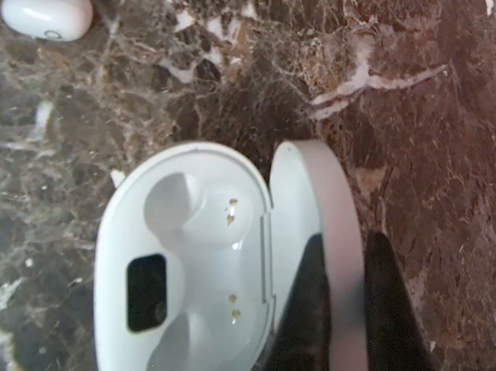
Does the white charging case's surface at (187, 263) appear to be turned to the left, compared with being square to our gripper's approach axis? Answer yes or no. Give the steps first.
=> Normal (right, down, forward): x=0.26, y=0.18, z=-0.95
Fingers: x=0.17, y=-0.73, z=0.67
Result: no
